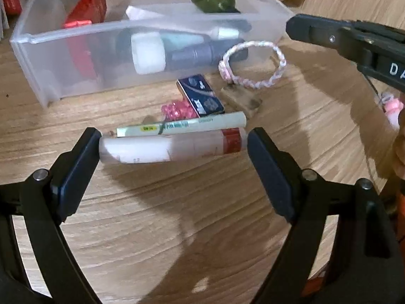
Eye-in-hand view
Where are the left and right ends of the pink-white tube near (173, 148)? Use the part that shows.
(99, 151) and (247, 138)

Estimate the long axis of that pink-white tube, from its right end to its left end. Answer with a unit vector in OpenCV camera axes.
x=-0.97, y=0.12, z=-0.23

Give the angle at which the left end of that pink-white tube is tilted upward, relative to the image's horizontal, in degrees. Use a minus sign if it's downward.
-5

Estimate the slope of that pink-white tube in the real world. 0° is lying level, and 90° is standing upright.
3°

